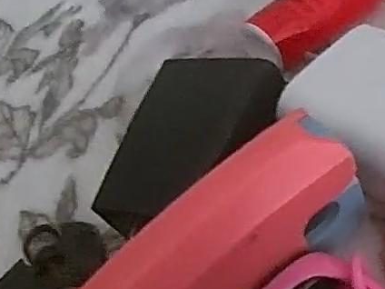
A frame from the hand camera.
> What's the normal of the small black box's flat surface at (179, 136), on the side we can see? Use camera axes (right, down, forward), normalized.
x=-0.46, y=-0.54, z=-0.70
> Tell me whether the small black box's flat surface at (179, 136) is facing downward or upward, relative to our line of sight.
Upward.
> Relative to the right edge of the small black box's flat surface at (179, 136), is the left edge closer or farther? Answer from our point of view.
Farther.
